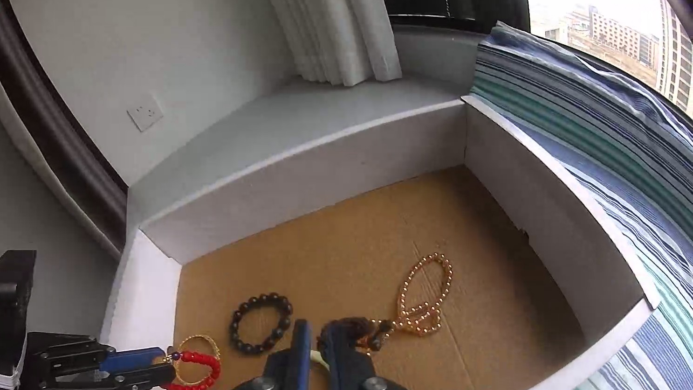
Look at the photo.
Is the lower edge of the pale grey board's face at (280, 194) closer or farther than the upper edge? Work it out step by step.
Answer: Normal (right, down, forward): [0.25, 0.63, -0.73]
Result: farther
